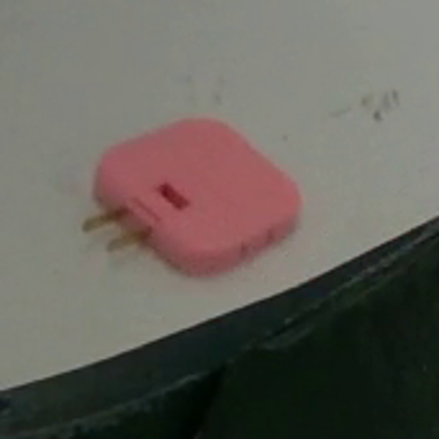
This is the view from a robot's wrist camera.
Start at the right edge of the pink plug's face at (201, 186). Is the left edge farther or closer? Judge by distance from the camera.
Closer
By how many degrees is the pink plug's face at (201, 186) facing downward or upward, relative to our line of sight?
40 deg up
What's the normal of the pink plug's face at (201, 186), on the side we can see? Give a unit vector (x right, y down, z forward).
(0.15, -0.62, -0.77)
